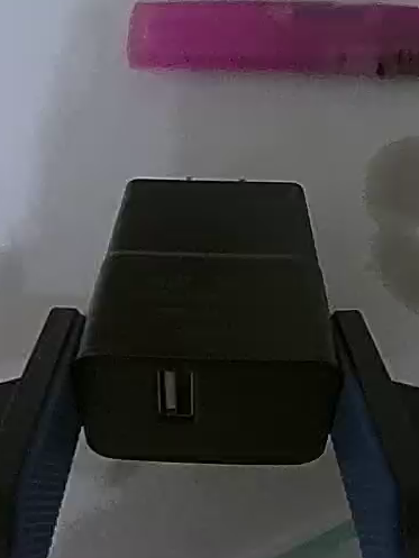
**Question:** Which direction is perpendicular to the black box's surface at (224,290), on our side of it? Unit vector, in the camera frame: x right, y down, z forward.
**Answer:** (0.03, -0.74, -0.67)

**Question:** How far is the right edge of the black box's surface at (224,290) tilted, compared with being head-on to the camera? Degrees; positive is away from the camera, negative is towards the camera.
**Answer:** 4

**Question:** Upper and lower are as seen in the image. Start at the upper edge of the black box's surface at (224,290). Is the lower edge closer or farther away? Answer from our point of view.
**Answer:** Closer.

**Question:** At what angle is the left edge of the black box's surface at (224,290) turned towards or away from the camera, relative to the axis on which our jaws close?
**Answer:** 1° towards.

